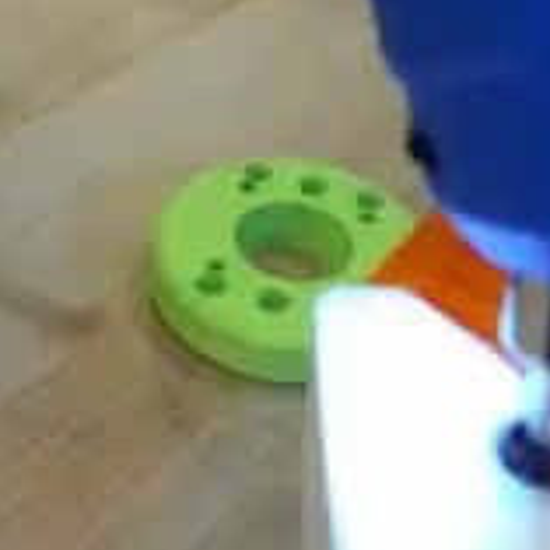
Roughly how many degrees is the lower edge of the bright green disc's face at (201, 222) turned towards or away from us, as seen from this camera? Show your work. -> Normal (right, down, forward): x=0.11, y=-0.72, z=-0.69
Result: Towards us by 48°.
